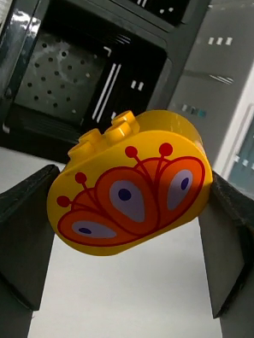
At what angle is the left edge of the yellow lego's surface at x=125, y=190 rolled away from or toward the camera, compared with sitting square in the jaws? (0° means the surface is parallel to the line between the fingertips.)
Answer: 3° toward
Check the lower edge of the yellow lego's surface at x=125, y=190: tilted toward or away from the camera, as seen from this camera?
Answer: away
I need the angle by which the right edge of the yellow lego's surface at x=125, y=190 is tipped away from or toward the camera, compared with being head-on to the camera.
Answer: 0°
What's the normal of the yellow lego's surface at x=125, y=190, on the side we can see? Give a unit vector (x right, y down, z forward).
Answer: x=0.00, y=0.50, z=-0.86
